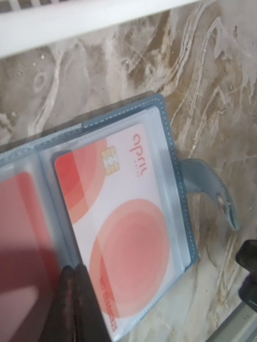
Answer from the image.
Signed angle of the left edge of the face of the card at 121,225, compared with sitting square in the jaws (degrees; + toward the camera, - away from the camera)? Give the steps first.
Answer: Normal (right, down, forward): (0.69, 0.06, -0.72)
Line between the fingertips: (0.97, -0.01, 0.24)
Result: 30
